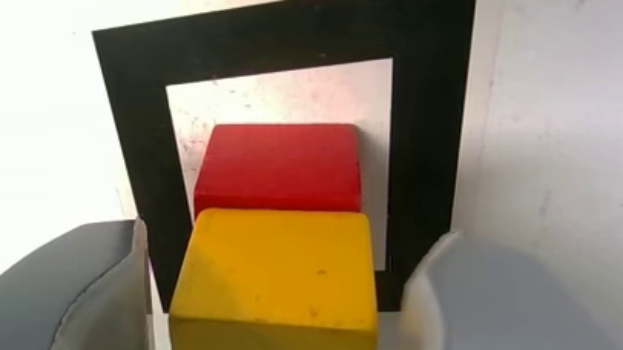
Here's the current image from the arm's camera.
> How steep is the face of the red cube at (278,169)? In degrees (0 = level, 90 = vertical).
90 degrees
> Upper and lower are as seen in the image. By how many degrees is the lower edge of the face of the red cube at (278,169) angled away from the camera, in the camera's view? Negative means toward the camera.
-61
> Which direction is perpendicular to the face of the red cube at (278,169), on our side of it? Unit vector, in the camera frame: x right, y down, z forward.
[0.04, -0.87, -0.49]
